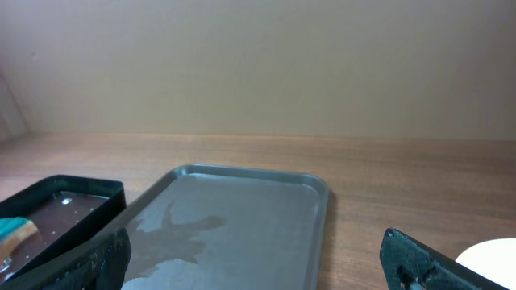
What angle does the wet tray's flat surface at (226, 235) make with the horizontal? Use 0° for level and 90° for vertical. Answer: 0 degrees
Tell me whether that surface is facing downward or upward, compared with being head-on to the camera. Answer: upward
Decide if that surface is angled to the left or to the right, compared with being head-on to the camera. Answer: to the left
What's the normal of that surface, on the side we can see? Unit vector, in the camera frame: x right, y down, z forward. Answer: x=-0.09, y=-0.90, z=-0.43
